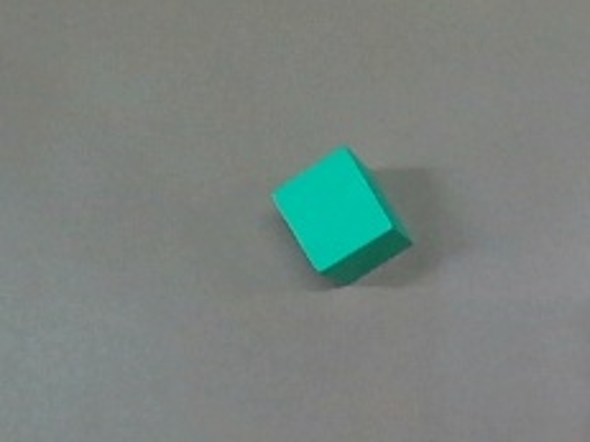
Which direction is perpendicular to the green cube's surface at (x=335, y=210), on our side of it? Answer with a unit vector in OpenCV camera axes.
(-0.34, -0.13, -0.93)

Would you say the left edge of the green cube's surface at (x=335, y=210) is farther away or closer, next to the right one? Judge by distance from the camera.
farther away

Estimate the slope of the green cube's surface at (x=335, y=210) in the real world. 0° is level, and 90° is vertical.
2°

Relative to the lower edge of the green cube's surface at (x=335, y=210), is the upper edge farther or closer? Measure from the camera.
farther

